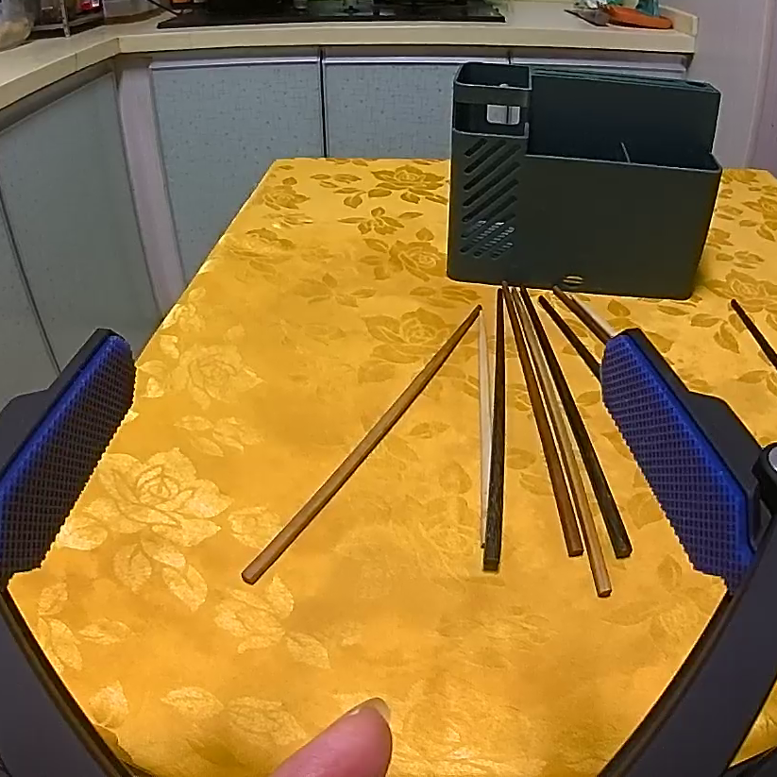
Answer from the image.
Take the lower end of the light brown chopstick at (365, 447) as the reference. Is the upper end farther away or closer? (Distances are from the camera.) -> Farther away
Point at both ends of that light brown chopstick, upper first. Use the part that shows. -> (479, 305) and (242, 580)
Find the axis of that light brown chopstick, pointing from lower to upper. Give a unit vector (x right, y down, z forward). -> (0.51, -0.59, 0.63)
